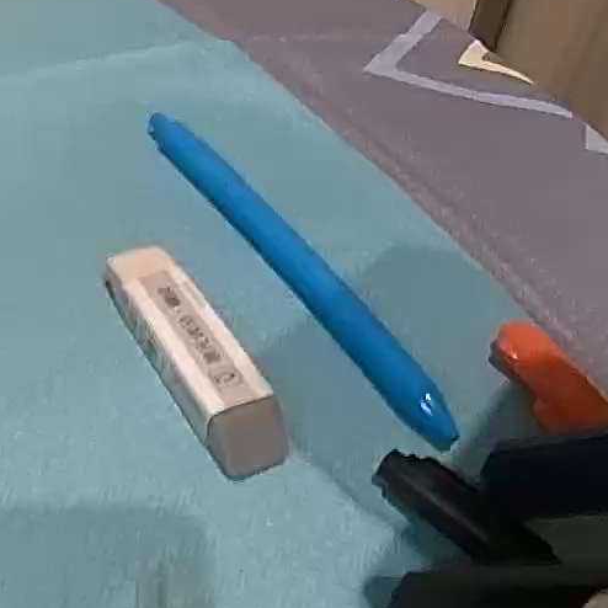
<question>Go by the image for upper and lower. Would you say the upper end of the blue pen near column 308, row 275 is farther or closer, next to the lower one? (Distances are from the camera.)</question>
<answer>Farther.</answer>
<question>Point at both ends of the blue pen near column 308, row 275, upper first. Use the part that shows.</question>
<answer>column 151, row 117 and column 452, row 445</answer>
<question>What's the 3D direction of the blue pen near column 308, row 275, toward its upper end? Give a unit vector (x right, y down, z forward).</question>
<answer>(-0.56, -0.64, 0.52)</answer>
